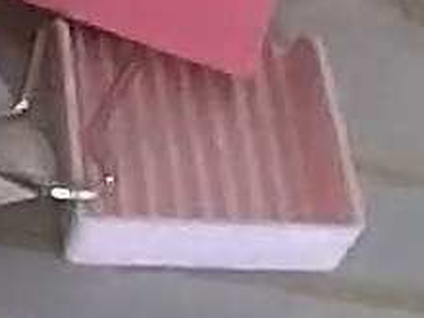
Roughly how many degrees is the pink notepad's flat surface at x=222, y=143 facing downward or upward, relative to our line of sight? Up by 41 degrees.
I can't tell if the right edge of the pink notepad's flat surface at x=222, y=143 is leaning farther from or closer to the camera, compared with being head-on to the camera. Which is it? Farther.
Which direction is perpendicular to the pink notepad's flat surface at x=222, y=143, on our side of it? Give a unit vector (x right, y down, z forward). (0.25, -0.62, -0.74)
